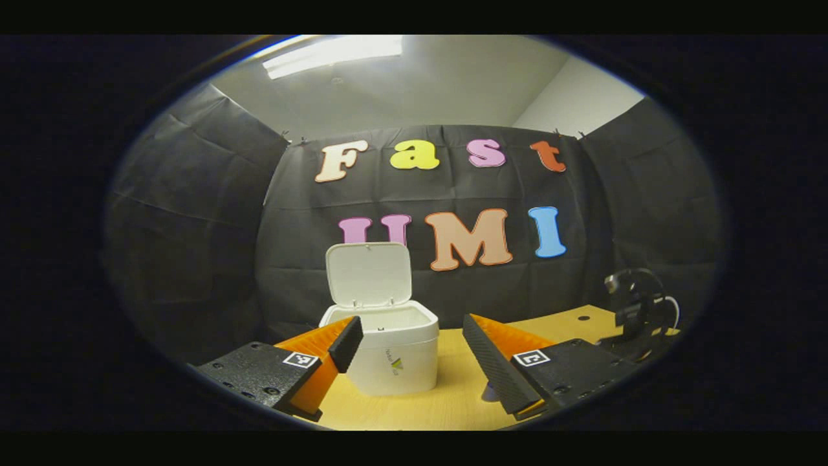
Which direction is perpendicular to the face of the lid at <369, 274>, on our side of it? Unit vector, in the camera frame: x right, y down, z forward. x=0.27, y=0.07, z=-0.96
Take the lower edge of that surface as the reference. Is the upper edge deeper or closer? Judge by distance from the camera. closer
